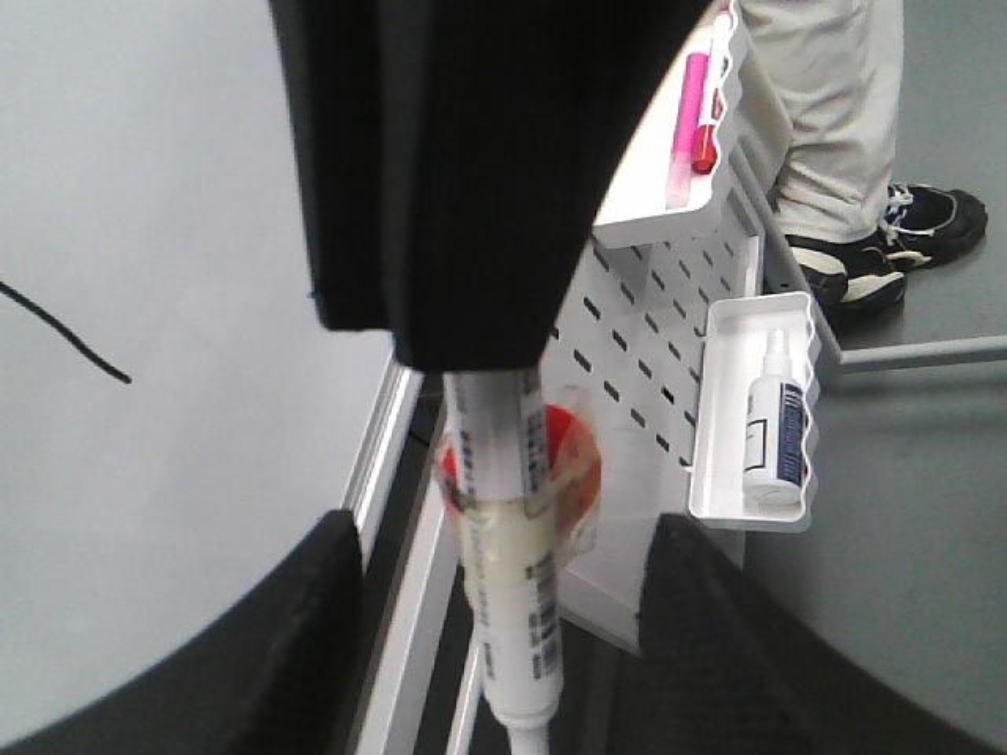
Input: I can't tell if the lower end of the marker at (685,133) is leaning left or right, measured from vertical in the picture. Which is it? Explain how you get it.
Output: Ends: lower (673,208); upper (699,52)
Result: Left
